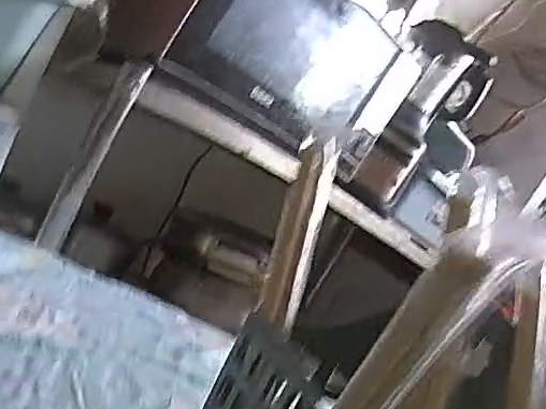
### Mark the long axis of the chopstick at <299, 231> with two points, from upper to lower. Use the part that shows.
<326, 137> and <271, 326>

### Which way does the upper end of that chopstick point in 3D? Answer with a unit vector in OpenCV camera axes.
[0.26, -0.89, 0.38]

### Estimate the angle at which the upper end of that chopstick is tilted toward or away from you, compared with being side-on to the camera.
21° away from me.

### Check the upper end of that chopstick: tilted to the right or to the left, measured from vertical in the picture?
To the right.

